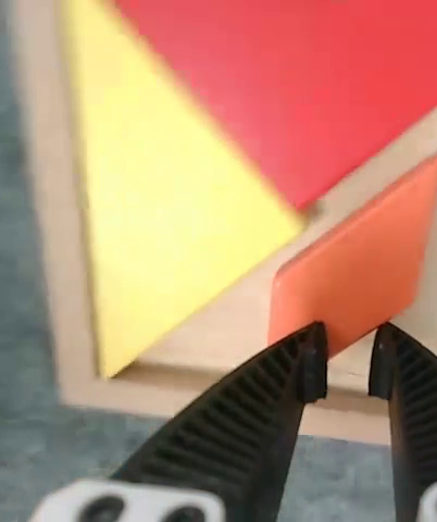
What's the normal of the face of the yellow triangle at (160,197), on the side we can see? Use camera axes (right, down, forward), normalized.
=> x=-0.28, y=0.38, z=-0.88
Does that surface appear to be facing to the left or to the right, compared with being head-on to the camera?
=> Left.
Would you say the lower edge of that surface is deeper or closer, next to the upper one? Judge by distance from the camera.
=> Deeper.
